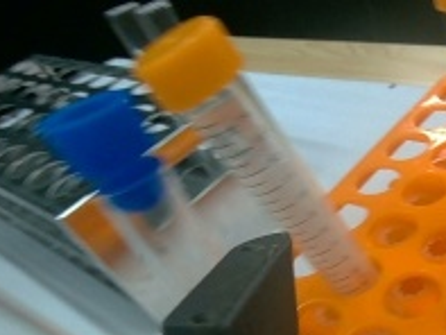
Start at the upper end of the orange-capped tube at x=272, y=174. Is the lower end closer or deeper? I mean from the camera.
deeper
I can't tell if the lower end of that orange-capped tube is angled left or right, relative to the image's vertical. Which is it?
right
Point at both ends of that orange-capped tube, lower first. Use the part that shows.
x=362, y=290 and x=165, y=35
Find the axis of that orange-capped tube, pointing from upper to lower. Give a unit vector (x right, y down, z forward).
x=0.57, y=0.70, z=0.43
